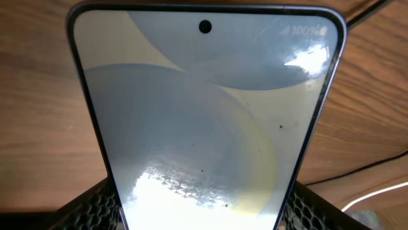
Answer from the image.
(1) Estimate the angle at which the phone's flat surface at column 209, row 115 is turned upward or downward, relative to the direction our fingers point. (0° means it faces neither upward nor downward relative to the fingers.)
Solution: 4 degrees downward
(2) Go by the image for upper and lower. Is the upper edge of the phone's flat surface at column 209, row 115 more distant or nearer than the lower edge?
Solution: nearer
